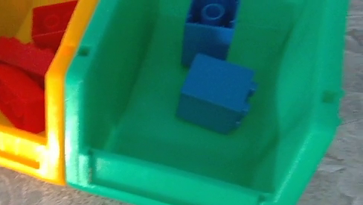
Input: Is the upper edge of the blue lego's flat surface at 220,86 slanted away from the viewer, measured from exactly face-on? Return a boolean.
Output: True
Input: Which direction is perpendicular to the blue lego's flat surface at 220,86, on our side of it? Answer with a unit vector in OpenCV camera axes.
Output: (0.08, -0.49, -0.87)
